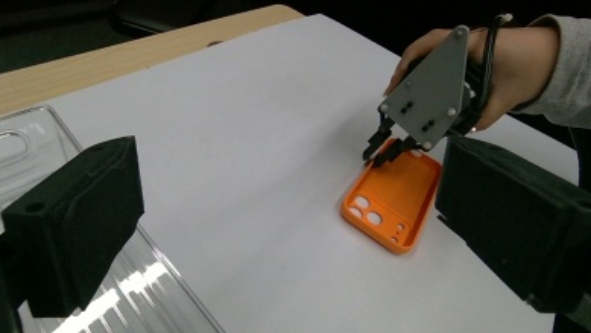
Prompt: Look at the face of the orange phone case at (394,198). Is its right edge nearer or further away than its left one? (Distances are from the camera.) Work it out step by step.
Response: Normal (right, down, forward): (0.25, -0.66, -0.71)
Result: Further away

